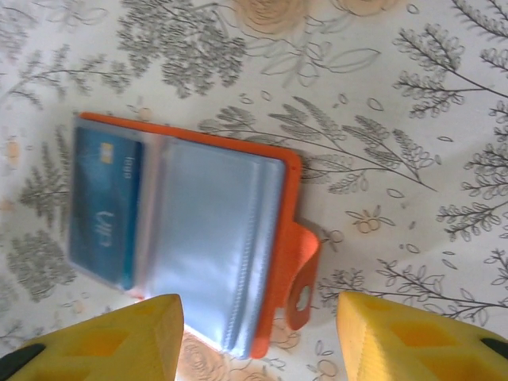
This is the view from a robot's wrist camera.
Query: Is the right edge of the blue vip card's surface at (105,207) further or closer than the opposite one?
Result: Closer
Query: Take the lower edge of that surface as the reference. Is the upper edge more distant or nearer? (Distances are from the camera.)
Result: Nearer
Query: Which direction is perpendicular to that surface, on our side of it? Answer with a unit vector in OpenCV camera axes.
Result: (-0.45, 0.10, -0.89)
